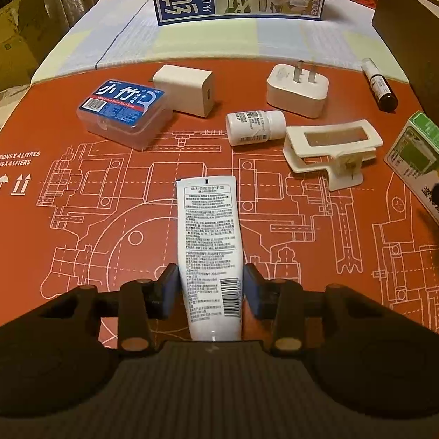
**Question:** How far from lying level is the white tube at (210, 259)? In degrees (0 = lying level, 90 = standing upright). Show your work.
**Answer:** Ends: upper (204, 177); lower (216, 341)
Axis, lower to upper (right, down, forward): (-0.08, -0.88, 0.46)
Up: (-0.03, -0.39, -0.92)
Result: 4°

